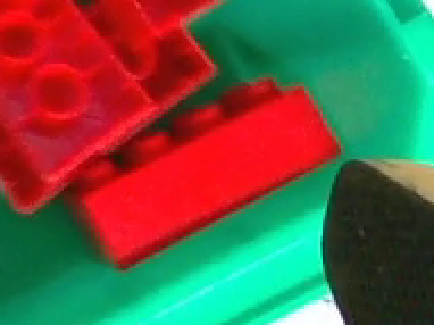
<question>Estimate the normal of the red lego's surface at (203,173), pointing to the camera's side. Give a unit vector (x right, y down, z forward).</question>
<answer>[0.32, -0.02, -0.95]</answer>
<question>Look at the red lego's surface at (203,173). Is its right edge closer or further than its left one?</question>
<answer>further</answer>
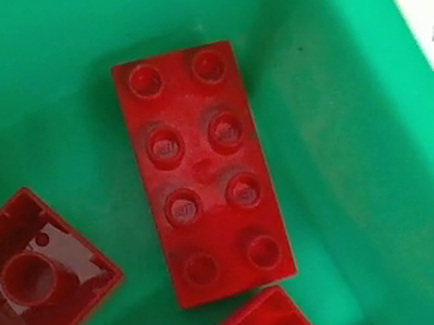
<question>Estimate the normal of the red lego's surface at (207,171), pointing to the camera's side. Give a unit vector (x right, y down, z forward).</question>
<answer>[0.07, -0.22, -0.97]</answer>
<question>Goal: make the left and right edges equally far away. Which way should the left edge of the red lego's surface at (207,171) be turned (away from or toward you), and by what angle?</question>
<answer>turn it away from me by 3°</answer>
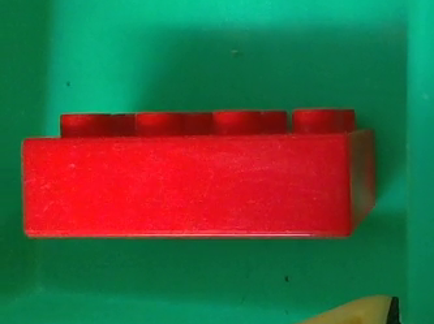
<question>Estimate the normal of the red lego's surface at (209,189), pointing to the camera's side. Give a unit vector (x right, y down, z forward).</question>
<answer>[-0.40, 0.08, -0.91]</answer>
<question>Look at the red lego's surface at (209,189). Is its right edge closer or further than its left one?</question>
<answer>closer</answer>
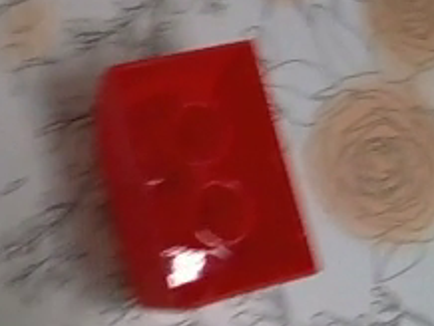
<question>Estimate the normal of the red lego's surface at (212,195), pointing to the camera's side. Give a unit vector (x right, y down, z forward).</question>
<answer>[0.40, -0.15, -0.91]</answer>
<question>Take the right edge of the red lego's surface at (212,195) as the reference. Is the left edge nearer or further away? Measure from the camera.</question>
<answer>nearer</answer>
